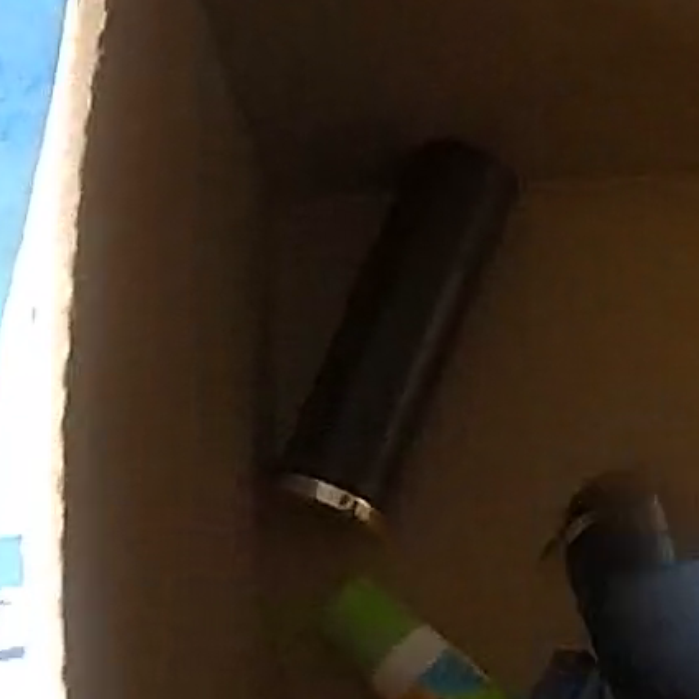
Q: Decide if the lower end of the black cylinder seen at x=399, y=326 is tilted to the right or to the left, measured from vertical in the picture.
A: Left.
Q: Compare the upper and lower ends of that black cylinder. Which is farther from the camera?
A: Upper.
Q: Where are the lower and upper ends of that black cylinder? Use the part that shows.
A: x=327, y=507 and x=476, y=147
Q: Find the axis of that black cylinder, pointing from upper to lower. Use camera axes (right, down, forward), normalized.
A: x=-0.36, y=0.85, z=-0.38
